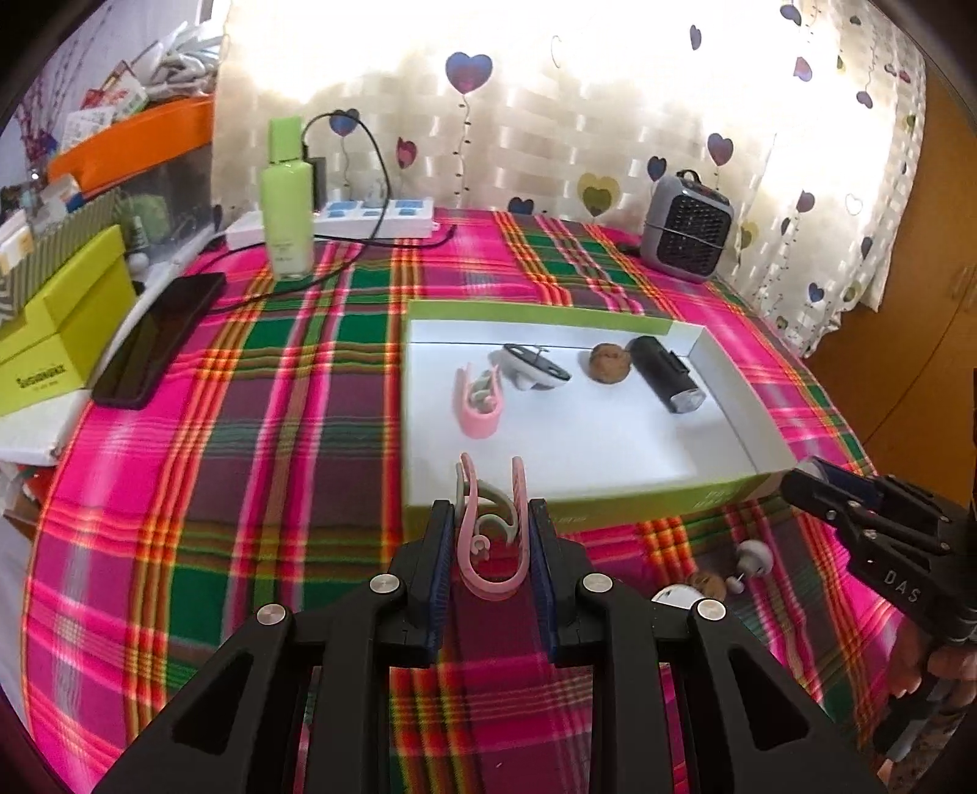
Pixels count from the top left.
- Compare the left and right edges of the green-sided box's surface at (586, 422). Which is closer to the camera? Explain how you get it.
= Normal (right, down, forward): [0.14, -0.68, -0.72]
Result: The left edge.
